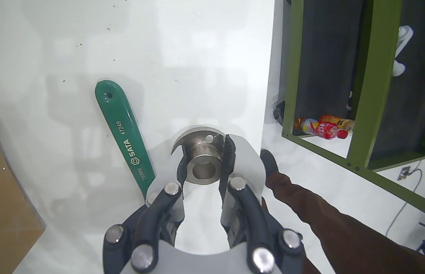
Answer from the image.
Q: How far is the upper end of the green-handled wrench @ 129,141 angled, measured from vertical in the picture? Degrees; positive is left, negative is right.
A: 24
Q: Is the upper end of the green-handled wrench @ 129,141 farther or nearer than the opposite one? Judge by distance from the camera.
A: nearer
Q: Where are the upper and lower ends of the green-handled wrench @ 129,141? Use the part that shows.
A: 102,80 and 154,194
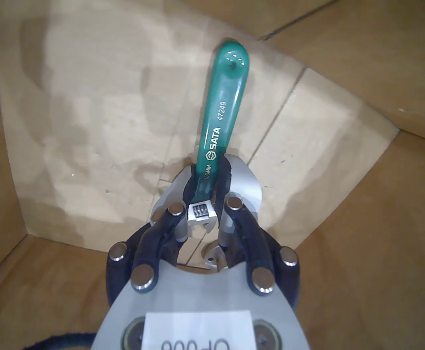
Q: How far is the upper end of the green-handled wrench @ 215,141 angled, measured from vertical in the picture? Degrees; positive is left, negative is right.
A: -12
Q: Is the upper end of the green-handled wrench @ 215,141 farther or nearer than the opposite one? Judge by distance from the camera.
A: nearer
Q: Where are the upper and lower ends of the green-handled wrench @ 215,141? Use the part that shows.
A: 236,42 and 196,226
